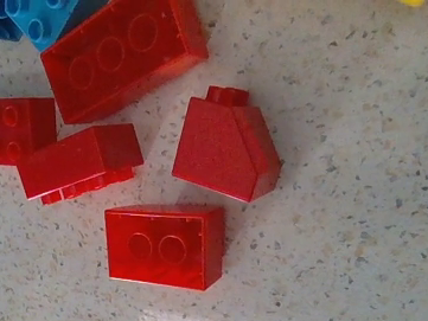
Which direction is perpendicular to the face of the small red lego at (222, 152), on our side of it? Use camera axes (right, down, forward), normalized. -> (-0.34, 0.05, -0.94)
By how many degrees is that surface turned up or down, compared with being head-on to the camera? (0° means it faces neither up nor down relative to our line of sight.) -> 2 deg down
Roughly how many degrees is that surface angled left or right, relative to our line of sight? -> 19 deg left
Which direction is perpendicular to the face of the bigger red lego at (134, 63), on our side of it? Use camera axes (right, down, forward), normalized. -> (-0.40, 0.04, -0.92)
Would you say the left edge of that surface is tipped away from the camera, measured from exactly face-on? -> yes
